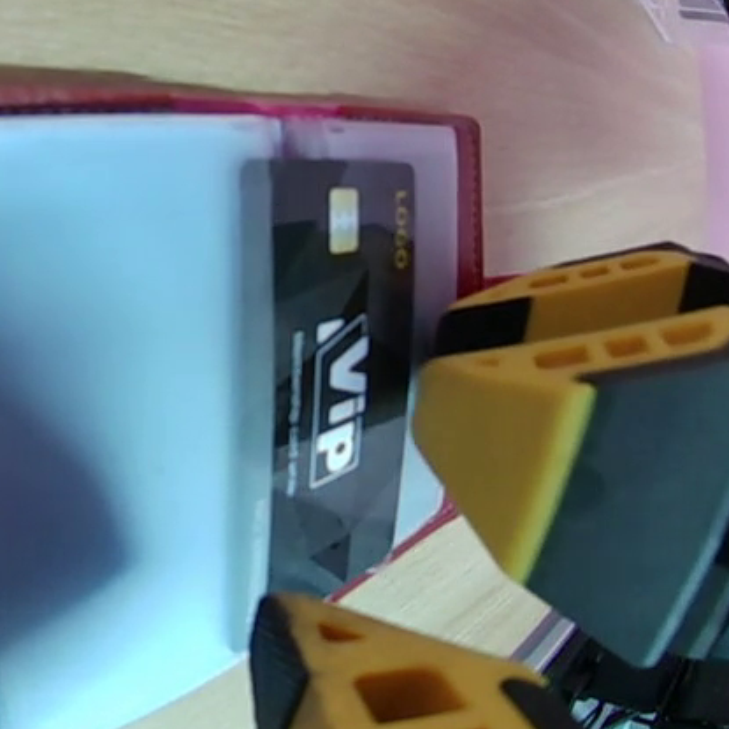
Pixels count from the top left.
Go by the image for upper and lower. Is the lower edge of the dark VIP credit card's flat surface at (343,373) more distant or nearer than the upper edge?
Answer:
More distant
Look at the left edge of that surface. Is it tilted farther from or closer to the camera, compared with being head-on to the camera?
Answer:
Closer
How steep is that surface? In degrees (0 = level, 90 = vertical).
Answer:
2 deg
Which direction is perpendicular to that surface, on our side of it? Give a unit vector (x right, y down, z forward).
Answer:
x=0.83, y=0.16, z=-0.54
